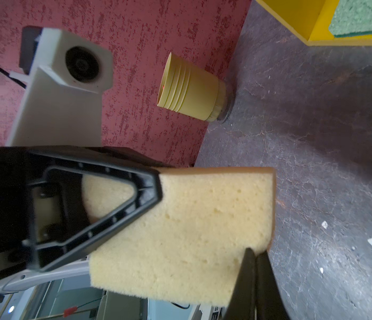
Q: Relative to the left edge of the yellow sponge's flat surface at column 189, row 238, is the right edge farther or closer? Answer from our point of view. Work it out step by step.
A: Normal (right, down, forward): [-0.50, 0.05, -0.86]
Result: Closer
